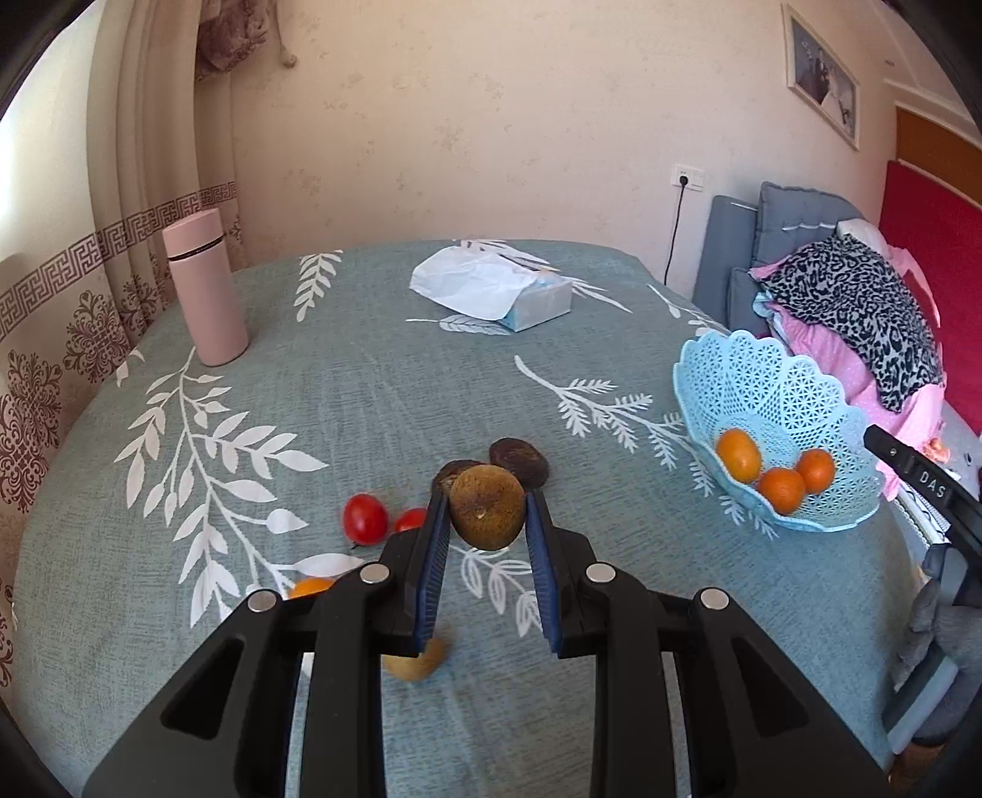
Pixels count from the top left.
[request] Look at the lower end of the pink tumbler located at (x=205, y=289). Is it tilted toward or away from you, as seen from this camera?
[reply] Away from me.
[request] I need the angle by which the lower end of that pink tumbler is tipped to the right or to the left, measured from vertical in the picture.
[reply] To the right by 14 degrees.
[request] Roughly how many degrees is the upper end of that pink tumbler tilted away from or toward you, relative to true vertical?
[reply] Toward me by 1 degree.
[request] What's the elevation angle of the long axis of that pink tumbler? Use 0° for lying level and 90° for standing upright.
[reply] 88 degrees.
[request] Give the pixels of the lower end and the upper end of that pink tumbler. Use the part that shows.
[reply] (x=226, y=362) and (x=190, y=214)
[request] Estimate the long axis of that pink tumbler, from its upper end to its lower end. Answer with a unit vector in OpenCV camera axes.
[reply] (-0.08, 0.77, 0.63)
